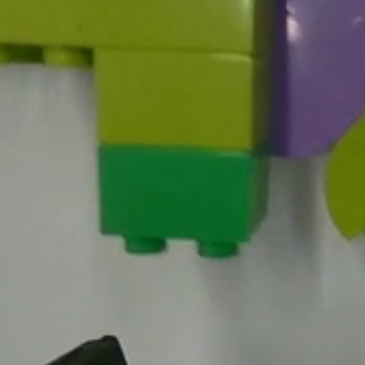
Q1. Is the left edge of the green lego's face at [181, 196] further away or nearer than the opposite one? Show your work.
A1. Normal (right, down, forward): [-0.22, 0.16, -0.96]
Result: Further away

